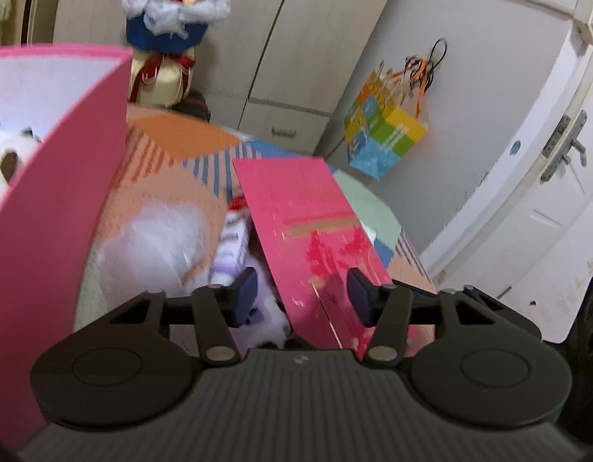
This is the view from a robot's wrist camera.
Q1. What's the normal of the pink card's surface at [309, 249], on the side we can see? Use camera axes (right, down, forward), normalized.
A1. (0.32, -0.54, -0.78)

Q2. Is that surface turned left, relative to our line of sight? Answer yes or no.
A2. no

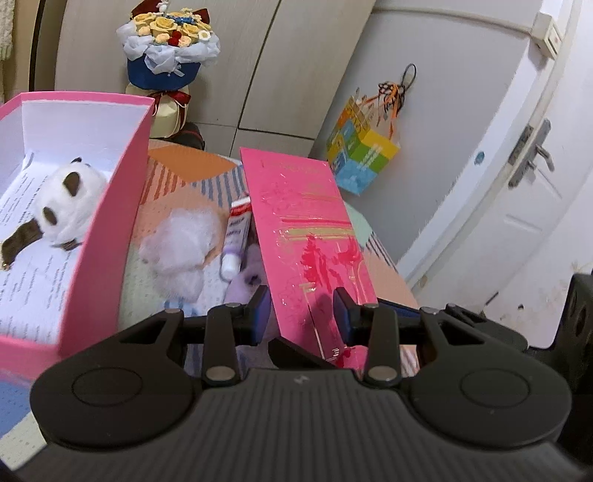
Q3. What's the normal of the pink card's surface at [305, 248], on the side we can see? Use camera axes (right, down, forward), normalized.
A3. (0.40, -0.43, -0.80)

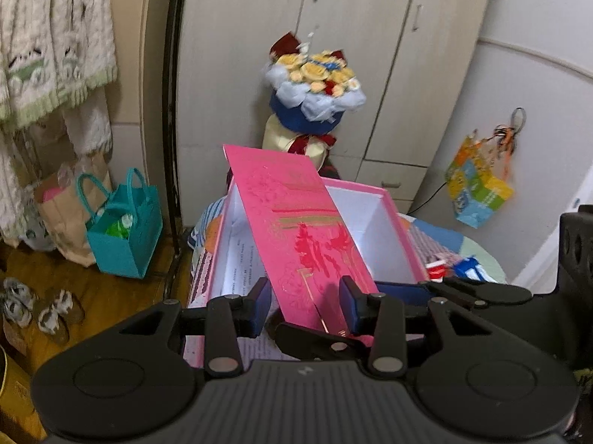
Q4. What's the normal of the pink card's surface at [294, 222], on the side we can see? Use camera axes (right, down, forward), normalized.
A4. (0.45, -0.57, -0.69)

